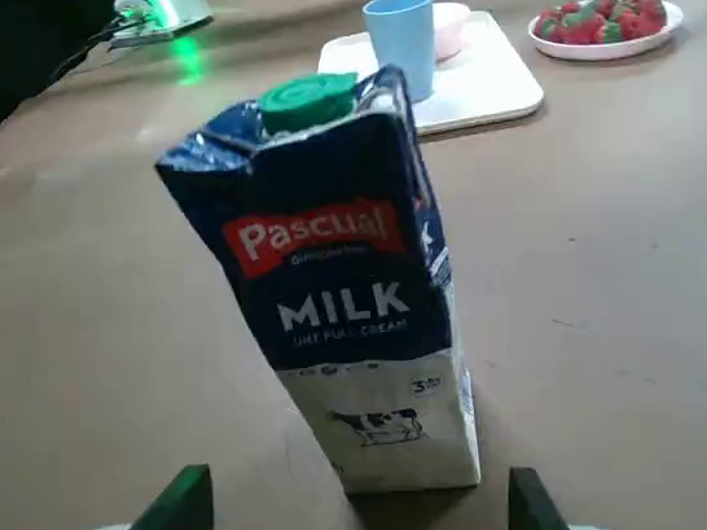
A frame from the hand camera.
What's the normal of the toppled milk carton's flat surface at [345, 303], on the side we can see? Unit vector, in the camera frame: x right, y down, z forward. (-0.05, 0.63, -0.77)
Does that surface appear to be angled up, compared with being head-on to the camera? no
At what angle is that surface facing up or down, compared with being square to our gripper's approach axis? 36° down
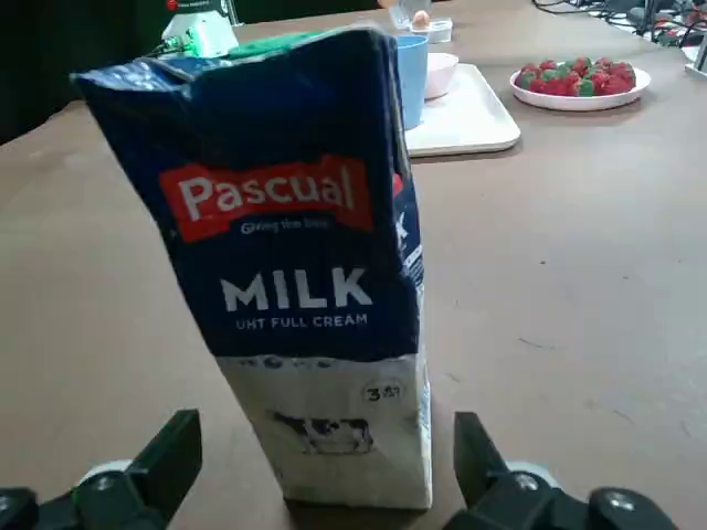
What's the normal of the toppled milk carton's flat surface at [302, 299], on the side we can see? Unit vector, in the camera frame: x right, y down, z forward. (-0.08, 0.59, -0.80)
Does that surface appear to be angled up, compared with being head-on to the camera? no
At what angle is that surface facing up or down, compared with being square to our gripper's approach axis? 30° down
